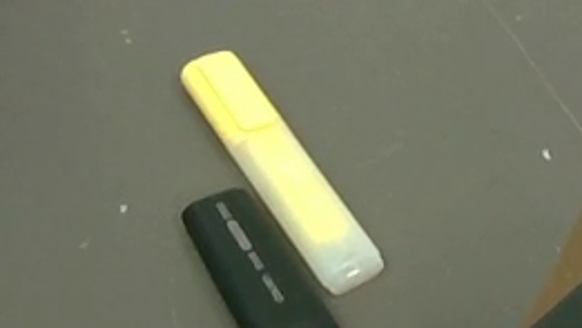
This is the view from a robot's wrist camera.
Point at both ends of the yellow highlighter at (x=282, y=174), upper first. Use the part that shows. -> (x=203, y=55) and (x=358, y=287)
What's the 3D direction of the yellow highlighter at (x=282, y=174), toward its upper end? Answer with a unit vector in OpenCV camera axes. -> x=-0.48, y=-0.75, z=0.45
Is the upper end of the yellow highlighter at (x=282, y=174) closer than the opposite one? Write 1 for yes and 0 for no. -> 0
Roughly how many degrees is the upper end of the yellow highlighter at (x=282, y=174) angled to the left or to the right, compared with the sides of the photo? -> 34 deg to the left
